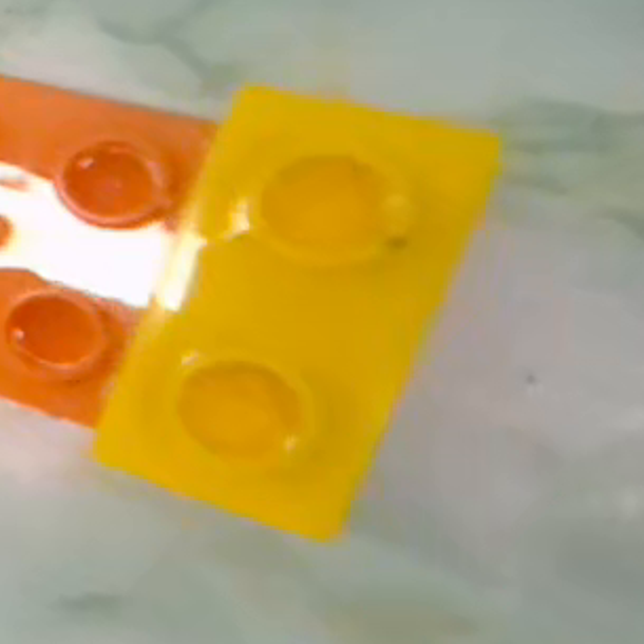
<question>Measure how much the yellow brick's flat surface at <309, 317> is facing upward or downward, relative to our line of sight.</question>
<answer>0 deg</answer>
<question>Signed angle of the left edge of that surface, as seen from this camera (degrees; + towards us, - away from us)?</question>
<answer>5</answer>
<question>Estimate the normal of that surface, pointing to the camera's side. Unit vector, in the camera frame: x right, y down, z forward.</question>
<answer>(0.09, 0.01, -1.00)</answer>
